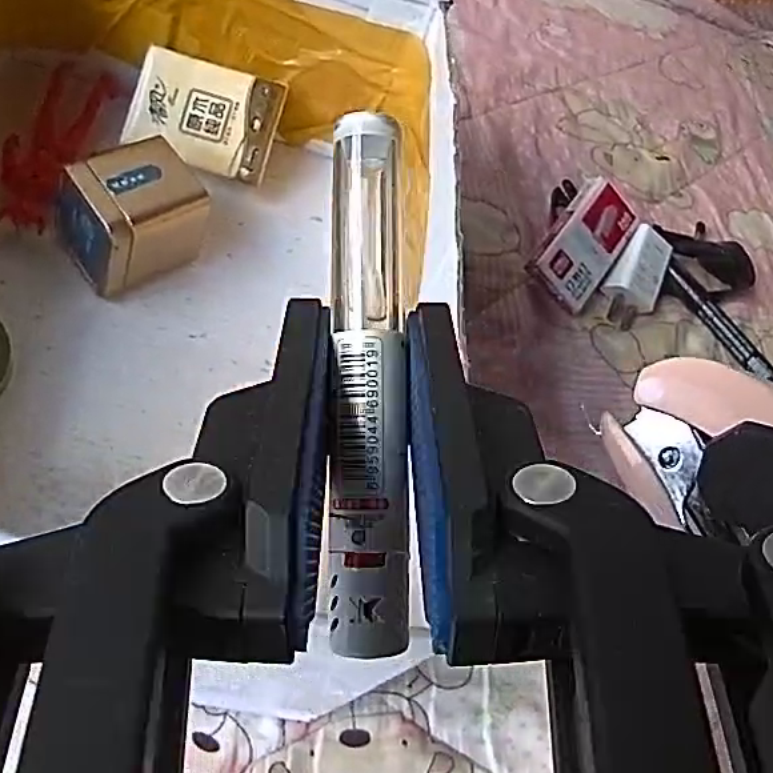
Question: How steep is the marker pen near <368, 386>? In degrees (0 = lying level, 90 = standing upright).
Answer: 26 deg

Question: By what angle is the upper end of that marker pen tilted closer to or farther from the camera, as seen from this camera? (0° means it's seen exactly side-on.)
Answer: 5 deg farther

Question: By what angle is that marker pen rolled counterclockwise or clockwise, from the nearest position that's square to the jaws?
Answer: 0 deg

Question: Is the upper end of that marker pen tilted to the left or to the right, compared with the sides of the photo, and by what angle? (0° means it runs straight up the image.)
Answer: 0 deg

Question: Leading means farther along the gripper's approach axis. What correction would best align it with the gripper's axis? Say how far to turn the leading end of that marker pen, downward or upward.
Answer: turn it 51 deg down

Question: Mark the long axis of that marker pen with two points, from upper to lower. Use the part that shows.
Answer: <369, 112> and <367, 657>

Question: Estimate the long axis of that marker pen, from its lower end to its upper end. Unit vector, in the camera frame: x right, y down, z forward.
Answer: x=0.00, y=-1.00, z=0.08

